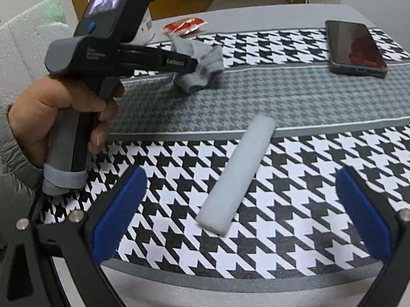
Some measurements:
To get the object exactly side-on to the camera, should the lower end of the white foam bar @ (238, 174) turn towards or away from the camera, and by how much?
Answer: Turn it 30° away from the camera.
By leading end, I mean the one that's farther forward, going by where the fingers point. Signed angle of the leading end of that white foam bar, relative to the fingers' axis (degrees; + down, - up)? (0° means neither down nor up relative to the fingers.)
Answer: -27
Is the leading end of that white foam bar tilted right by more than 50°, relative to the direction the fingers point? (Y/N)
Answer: N
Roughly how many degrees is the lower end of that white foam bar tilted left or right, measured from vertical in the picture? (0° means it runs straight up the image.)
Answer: 27° left.
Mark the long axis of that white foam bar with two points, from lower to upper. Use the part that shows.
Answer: (208, 230) and (267, 115)
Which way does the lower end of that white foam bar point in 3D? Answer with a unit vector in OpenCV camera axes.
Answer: [-0.48, 0.74, -0.47]
